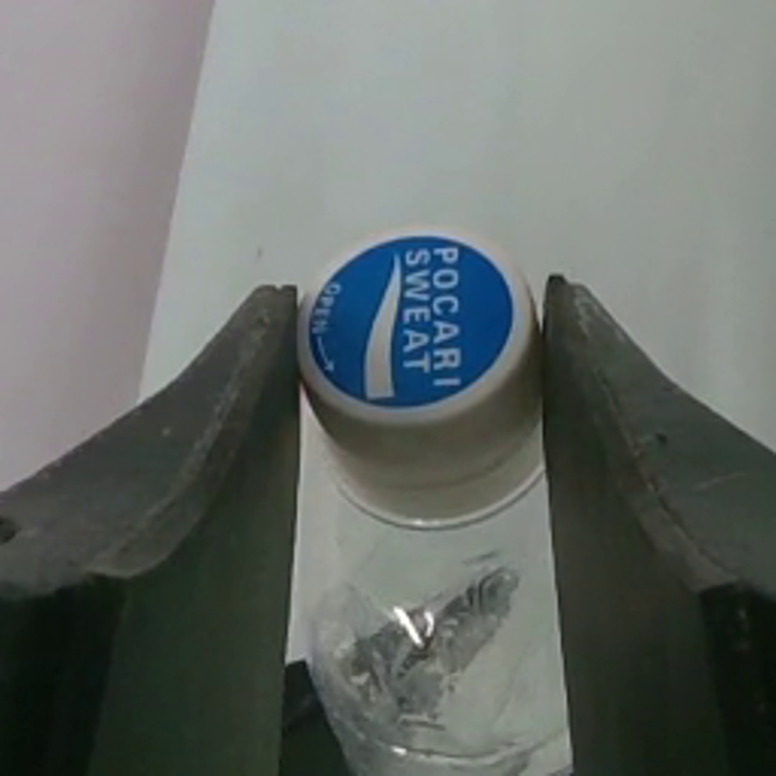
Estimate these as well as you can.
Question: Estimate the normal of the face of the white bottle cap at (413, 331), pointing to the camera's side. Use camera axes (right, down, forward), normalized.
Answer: x=-0.13, y=-0.47, z=-0.87

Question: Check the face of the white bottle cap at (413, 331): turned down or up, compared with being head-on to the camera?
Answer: Up.

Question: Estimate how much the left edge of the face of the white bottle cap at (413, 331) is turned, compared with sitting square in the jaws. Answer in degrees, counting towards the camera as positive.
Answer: -5

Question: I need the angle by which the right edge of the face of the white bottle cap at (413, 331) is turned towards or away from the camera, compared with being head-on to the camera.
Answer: Towards by 8°.

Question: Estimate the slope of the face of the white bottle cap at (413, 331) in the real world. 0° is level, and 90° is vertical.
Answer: 43°.

